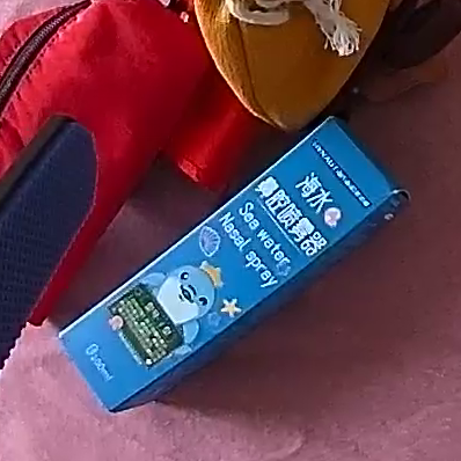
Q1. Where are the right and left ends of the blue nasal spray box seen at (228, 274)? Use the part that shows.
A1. (370, 156) and (84, 383)

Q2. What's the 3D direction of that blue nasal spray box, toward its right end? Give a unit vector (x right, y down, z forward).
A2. [0.74, -0.63, -0.23]

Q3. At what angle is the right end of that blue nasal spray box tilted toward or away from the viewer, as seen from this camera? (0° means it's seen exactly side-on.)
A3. toward the viewer by 17°

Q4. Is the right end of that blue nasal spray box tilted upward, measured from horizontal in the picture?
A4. yes

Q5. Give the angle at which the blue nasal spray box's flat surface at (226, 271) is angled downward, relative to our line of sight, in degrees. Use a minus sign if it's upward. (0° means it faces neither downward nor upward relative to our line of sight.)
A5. -1

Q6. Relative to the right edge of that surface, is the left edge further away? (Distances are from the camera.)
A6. yes

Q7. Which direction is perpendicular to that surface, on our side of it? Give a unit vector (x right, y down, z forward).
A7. [-0.35, -0.07, -0.93]

